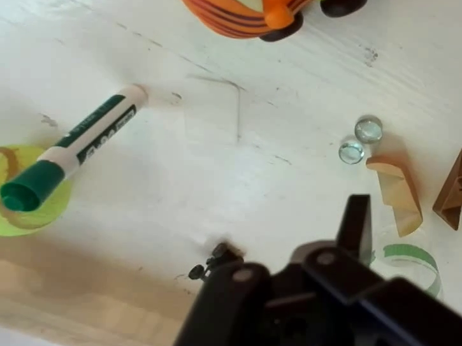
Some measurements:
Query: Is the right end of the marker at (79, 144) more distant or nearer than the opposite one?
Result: More distant.
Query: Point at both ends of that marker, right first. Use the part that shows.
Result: (142, 88) and (7, 208)
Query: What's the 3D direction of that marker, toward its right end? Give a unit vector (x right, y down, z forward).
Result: x=0.28, y=-0.57, z=0.77
